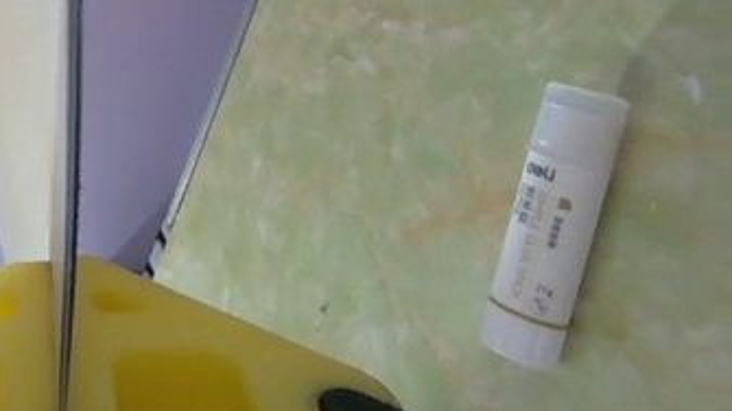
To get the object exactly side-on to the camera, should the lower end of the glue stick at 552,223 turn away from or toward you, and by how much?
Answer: turn it toward me by 7°
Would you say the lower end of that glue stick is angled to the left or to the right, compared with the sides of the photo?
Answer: left
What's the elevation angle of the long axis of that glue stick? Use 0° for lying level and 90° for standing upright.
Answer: 1°
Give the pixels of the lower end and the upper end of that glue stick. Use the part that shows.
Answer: 518,362 and 584,89
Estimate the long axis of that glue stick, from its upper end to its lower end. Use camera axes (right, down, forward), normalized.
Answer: [-0.27, 0.95, 0.16]
